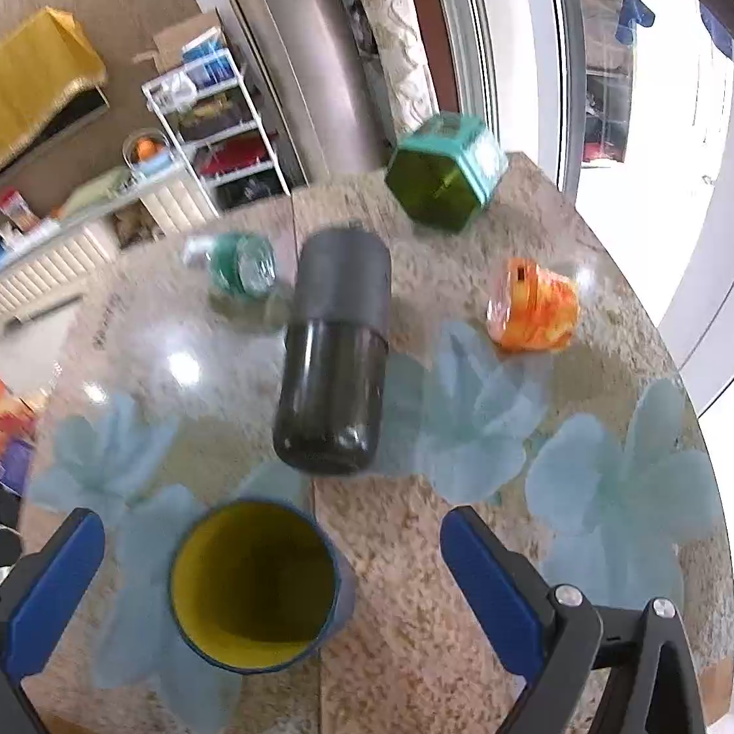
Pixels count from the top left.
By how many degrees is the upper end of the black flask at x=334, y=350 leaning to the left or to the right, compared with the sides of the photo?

6° right

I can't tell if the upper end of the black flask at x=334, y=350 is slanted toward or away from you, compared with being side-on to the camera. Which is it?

Away

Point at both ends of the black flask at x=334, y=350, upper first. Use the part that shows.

x=346, y=226 and x=319, y=474

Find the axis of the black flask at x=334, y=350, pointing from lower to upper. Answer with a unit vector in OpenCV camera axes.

x=0.07, y=-0.91, z=0.42

